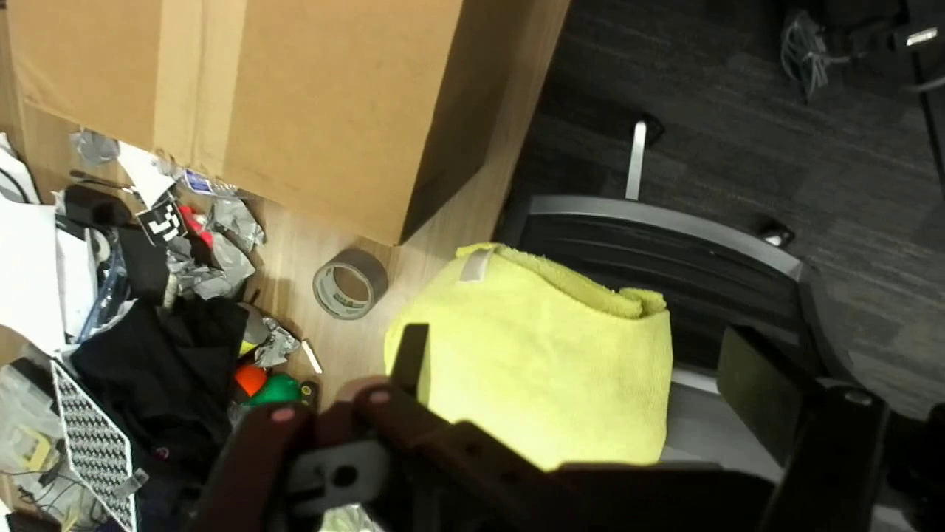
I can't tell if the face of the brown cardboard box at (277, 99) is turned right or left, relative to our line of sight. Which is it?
left

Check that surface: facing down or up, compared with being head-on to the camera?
down

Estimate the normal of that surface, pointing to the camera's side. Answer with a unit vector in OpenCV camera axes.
(-0.27, 0.38, -0.89)

